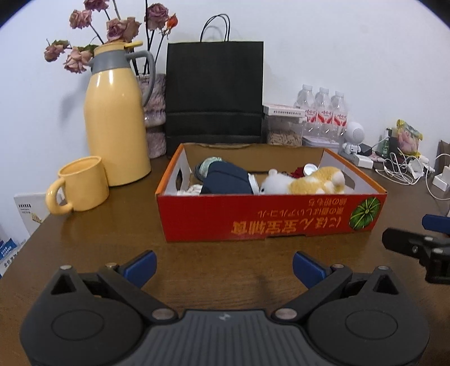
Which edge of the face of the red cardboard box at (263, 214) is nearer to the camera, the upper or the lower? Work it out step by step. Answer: Normal (right, down, forward): [0.06, 0.46, -0.88]
Result: The upper edge
